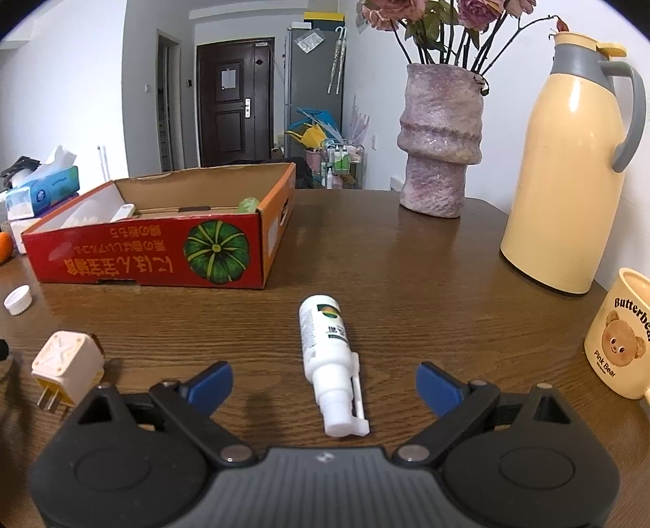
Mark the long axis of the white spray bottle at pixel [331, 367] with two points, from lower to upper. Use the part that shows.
[348, 440] and [314, 295]
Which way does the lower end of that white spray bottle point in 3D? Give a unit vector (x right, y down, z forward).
x=0.18, y=0.62, z=-0.77
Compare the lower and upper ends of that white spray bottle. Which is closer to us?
lower
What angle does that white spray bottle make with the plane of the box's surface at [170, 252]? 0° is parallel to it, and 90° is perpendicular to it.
76 degrees
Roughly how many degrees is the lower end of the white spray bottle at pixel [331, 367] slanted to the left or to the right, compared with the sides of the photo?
right by 13 degrees
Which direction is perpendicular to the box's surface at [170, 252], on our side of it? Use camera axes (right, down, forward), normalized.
x=-0.02, y=0.52, z=-0.85
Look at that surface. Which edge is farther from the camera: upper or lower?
lower
